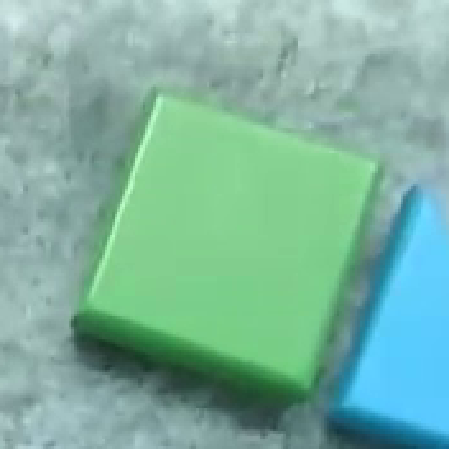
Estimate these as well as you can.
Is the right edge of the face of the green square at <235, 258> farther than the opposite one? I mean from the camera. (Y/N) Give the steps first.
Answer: Normal (right, down, forward): [0.21, -0.40, -0.89]
Result: Y
